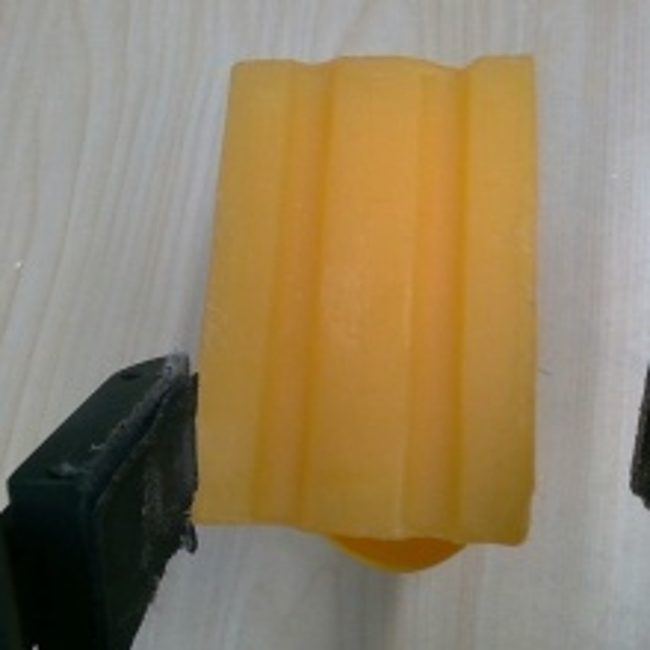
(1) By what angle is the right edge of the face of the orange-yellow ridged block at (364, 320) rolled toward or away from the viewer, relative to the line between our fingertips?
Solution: 6° toward the viewer
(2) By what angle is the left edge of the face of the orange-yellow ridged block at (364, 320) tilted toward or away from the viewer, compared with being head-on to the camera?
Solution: 5° away from the viewer
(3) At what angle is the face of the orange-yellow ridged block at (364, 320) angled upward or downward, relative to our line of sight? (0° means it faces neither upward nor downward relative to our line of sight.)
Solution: 15° upward
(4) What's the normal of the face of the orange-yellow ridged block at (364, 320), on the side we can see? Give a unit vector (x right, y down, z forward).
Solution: [-0.15, -0.26, -0.95]
